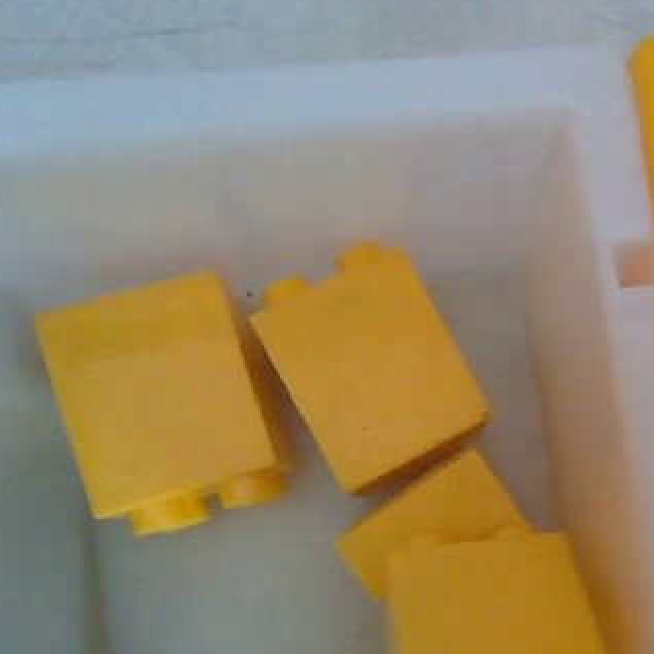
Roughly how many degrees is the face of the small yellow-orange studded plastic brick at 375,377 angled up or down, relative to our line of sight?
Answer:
9° up
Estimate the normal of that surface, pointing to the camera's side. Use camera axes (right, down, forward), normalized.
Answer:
x=-0.15, y=-0.21, z=-0.97
